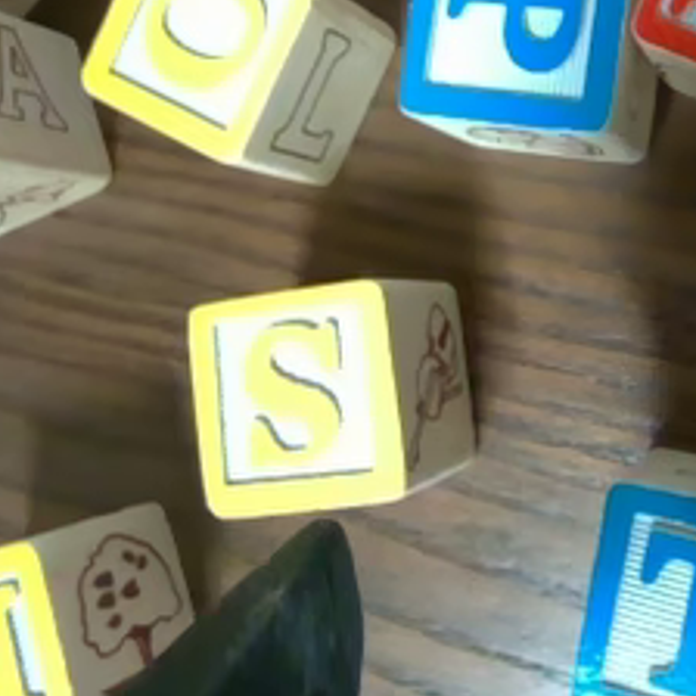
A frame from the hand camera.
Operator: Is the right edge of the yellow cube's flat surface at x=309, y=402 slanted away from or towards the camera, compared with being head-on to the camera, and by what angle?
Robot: Towards by 28 degrees
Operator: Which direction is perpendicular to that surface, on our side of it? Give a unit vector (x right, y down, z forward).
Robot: x=-0.43, y=0.06, z=-0.90
